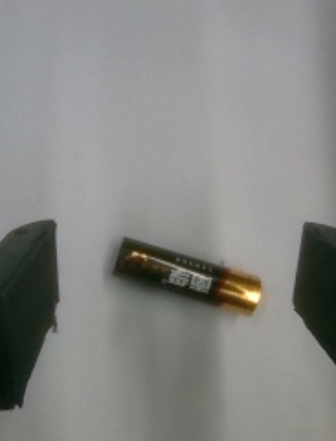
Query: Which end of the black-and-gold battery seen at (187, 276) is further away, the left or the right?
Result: Right.
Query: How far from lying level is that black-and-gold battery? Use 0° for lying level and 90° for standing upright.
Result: 3°.
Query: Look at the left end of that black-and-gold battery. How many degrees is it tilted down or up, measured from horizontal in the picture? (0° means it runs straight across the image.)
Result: Up by 17°.
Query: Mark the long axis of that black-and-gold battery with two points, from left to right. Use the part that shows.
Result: (117, 254) and (261, 298)
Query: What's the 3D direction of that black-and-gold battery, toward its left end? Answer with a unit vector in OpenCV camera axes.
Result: [-0.94, -0.30, -0.14]
